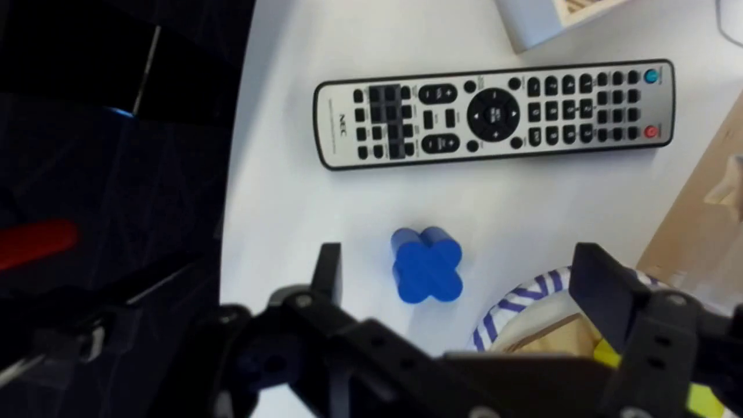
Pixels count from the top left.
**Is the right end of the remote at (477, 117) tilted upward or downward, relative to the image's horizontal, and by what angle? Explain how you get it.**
Ends: right (675, 102); left (314, 130)
Result: 4 degrees up

